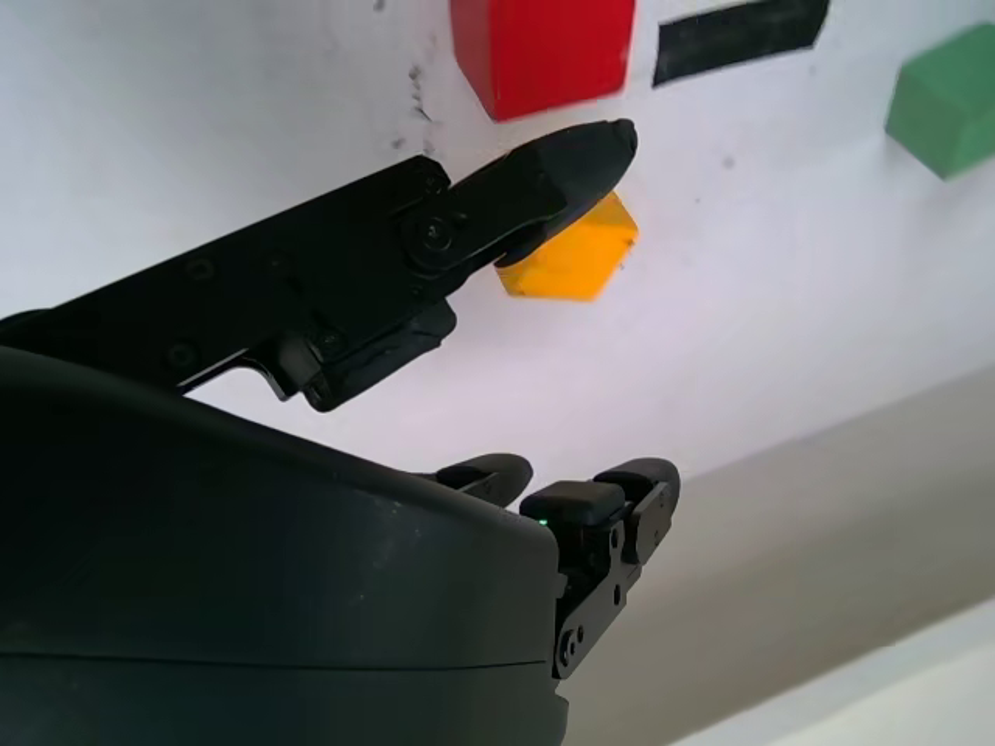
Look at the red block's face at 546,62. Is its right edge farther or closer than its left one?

farther

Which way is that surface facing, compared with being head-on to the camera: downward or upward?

downward

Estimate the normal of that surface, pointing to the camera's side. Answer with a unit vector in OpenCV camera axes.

x=0.31, y=0.80, z=-0.51

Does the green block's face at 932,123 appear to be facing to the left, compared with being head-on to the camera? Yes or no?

yes

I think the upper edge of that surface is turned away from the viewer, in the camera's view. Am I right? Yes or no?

no

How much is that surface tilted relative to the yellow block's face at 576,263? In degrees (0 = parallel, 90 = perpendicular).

87 degrees

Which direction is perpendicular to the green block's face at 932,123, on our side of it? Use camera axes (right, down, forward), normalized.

x=-0.87, y=0.47, z=0.11

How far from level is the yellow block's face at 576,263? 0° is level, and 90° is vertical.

2 degrees

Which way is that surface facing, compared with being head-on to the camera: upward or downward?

downward

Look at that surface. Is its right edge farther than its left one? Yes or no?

yes

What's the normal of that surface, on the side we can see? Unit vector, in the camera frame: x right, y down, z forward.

x=0.32, y=0.81, z=-0.49

